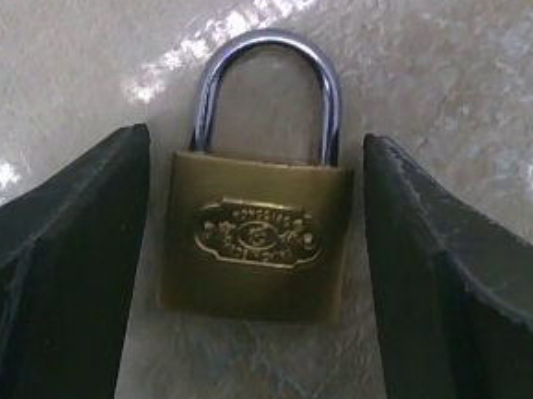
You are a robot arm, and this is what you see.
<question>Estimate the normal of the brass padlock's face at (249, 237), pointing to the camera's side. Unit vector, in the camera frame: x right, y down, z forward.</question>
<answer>(0.03, 0.22, -0.97)</answer>
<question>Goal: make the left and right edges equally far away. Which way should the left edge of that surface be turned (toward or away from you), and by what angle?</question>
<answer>0 deg.</answer>
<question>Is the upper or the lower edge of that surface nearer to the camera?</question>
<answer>Upper.</answer>
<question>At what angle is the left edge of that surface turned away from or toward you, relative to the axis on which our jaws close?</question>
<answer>Toward by 3 deg.</answer>
